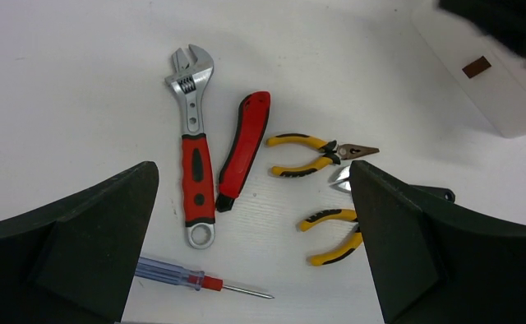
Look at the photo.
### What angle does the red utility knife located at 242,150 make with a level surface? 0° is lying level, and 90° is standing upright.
4°

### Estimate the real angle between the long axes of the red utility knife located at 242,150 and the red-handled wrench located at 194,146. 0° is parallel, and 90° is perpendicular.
25°

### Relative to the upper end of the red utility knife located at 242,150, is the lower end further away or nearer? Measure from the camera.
nearer

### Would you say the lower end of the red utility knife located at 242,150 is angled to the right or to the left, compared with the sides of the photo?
to the left

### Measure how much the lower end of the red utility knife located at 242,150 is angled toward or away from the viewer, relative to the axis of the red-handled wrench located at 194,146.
away from the viewer by 1°

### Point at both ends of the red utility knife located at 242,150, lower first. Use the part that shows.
222,212 and 261,90

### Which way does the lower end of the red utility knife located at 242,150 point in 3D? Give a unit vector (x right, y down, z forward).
(-0.28, 0.94, -0.20)

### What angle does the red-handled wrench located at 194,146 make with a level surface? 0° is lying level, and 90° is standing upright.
0°

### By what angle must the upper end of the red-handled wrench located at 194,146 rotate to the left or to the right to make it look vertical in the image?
turn it to the right by 5°

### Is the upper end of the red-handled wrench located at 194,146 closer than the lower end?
nope

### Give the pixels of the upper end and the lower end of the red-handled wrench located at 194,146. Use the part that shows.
186,44 and 203,248

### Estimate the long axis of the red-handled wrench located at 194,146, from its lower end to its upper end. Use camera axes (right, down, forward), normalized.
(-0.14, -0.97, 0.19)

